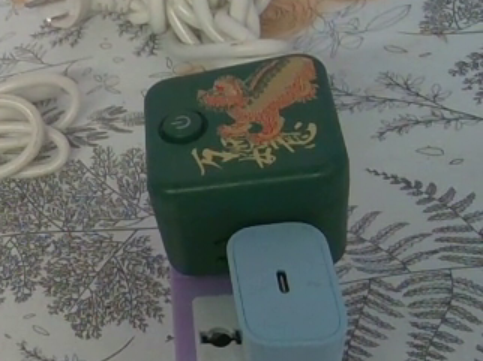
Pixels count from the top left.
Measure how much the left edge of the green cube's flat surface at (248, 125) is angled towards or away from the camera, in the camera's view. Away by 6 degrees
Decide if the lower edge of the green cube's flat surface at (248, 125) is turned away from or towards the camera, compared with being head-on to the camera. Towards
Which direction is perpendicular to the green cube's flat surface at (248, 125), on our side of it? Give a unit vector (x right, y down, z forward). x=-0.07, y=-0.58, z=-0.81
